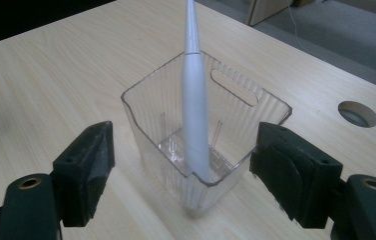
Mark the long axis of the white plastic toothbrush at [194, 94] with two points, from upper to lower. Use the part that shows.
[190, 0] and [197, 181]
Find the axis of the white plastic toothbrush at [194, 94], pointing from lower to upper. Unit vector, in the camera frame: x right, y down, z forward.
(-0.04, -1.00, -0.07)
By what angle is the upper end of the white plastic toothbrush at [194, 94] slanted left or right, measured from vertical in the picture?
2° left
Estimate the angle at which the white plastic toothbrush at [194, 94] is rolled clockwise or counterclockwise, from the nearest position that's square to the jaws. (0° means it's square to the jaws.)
3° counterclockwise
